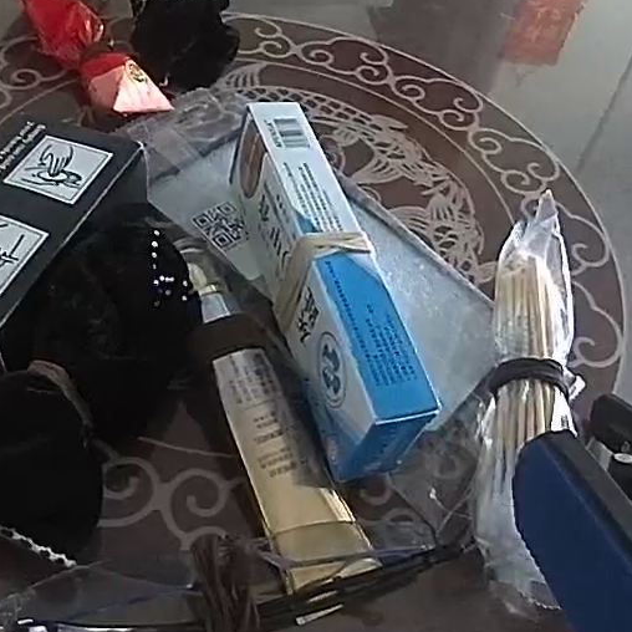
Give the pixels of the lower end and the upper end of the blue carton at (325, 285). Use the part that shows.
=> (392, 469) and (253, 103)
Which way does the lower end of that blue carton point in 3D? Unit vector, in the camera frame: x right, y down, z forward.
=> [0.29, 0.80, -0.52]
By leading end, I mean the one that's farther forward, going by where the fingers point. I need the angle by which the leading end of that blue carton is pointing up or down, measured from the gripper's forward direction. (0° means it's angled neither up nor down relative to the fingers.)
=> 33° up
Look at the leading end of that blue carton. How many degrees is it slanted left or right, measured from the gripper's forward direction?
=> 13° left
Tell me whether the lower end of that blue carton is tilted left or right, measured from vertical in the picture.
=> right
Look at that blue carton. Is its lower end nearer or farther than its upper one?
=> nearer
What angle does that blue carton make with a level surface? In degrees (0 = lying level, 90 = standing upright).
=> 2°
